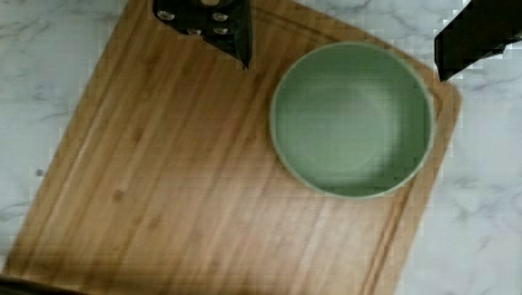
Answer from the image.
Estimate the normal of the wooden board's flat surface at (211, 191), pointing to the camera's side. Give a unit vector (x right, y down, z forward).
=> x=-0.03, y=-0.09, z=-1.00
